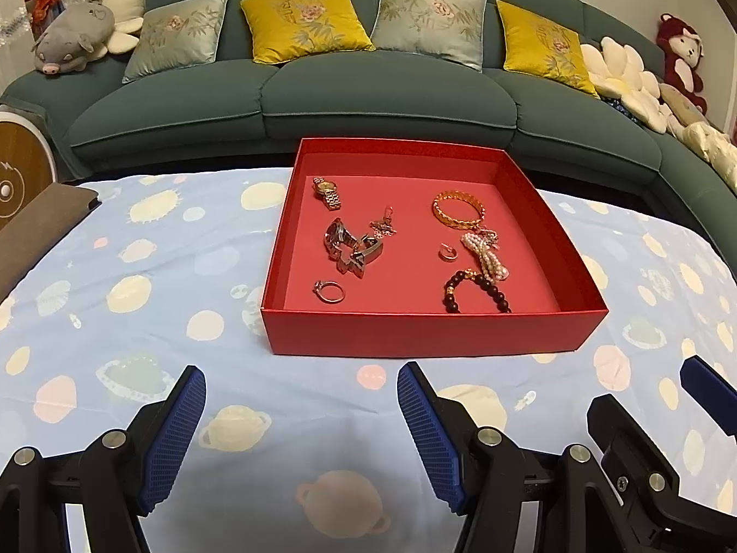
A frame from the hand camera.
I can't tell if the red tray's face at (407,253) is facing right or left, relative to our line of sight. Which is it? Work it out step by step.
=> Normal (right, down, forward): [0.07, -0.68, -0.73]
Result: Right.
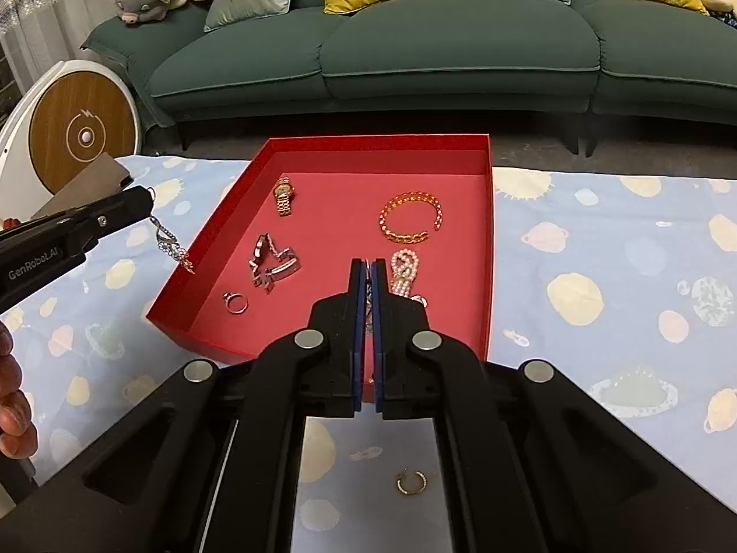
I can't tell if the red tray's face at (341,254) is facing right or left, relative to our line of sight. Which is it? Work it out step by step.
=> Normal (right, down, forward): [-0.18, -0.57, -0.81]
Result: Left.
